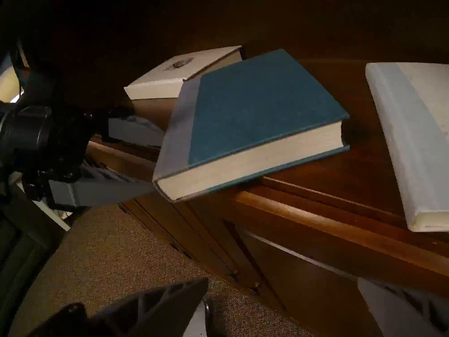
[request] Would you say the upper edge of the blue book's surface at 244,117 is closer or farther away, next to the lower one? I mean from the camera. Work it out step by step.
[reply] Normal (right, down, forward): x=-0.38, y=-0.74, z=-0.56
Result: farther away
